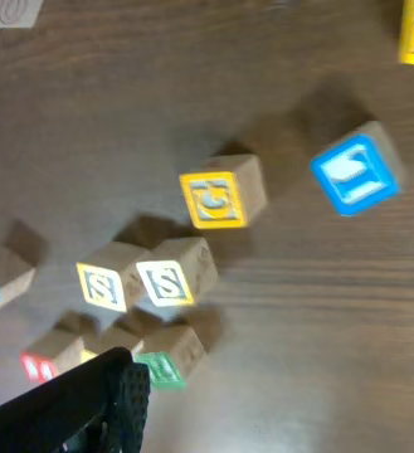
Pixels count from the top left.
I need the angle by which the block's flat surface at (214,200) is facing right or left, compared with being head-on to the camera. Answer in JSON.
{"direction": "left", "degrees": 32}

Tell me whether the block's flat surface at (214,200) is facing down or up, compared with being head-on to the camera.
down

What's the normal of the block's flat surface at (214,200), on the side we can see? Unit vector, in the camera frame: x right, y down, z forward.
x=-0.50, y=0.43, z=-0.75

